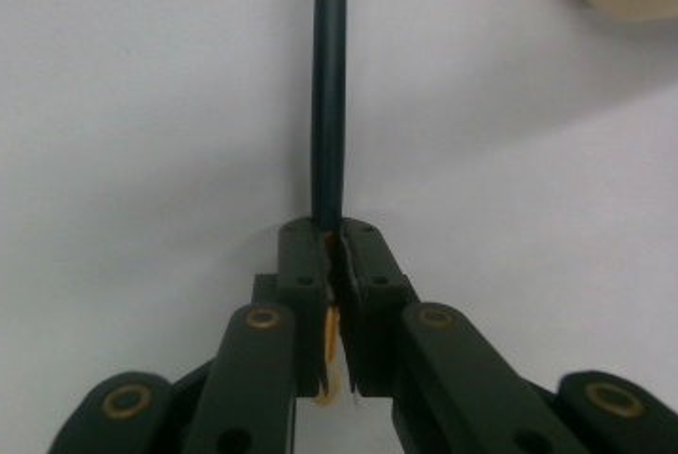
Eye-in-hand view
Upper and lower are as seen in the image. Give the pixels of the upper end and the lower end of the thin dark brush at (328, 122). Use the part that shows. (332, 0) and (324, 229)
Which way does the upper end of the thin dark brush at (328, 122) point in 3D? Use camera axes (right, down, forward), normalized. [0.04, -0.97, -0.25]
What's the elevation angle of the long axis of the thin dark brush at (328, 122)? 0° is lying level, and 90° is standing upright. 3 deg
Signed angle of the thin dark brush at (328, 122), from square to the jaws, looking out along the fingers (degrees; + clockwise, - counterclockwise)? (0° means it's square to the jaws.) 1
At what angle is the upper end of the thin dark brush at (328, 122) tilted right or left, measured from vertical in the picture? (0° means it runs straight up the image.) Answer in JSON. {"direction": "right", "degrees": 2}
